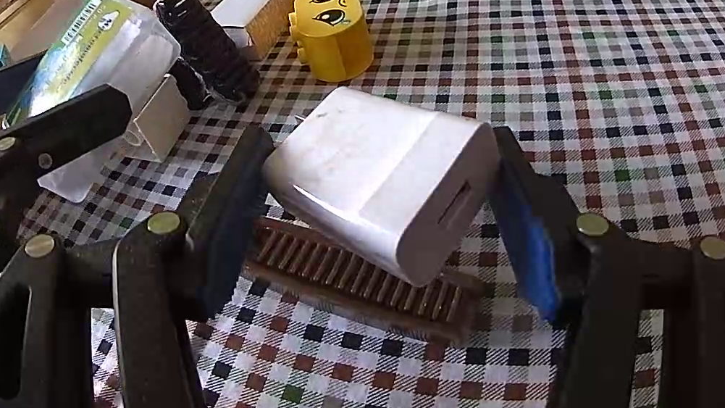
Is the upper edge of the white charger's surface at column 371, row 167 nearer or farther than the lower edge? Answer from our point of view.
Farther

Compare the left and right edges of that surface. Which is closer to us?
Right

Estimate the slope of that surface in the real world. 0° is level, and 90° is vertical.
11 degrees

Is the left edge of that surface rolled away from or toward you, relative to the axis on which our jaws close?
Away

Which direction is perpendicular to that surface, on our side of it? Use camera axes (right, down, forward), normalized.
x=-0.39, y=-0.54, z=-0.75

